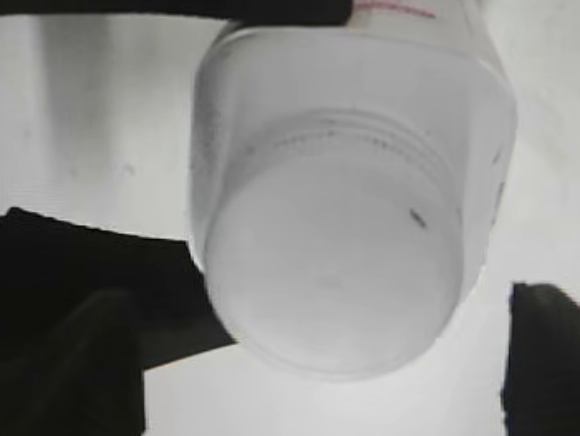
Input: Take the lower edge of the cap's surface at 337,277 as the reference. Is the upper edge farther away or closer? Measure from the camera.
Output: Closer.
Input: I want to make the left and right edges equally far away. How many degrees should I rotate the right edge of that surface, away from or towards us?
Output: Turn it 5° away from us.
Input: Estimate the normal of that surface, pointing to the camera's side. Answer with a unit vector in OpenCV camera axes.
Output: [-0.13, 0.47, -0.87]
